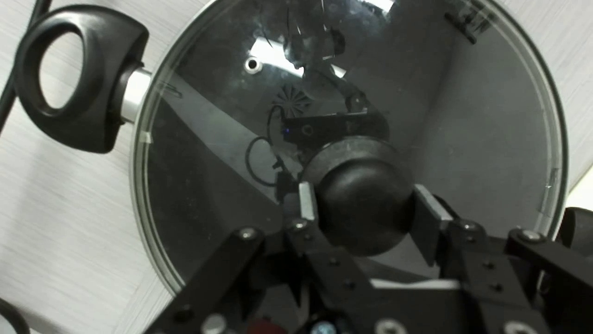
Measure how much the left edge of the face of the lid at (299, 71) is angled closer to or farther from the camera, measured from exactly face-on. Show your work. Normal (right, down, forward): [0.01, 0.29, -0.96]
Result: closer by 1°
